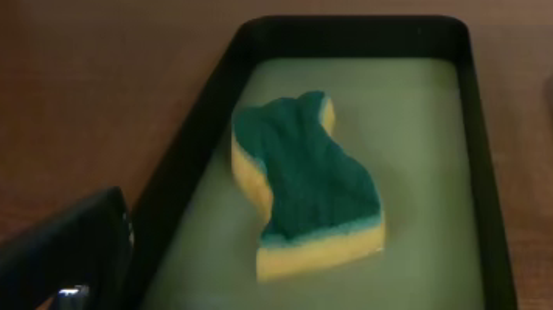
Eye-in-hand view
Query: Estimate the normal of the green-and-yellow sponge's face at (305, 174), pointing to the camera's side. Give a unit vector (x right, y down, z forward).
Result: (-0.14, -0.71, -0.69)
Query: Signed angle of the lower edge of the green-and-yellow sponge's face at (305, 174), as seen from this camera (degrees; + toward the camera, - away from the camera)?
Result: 44
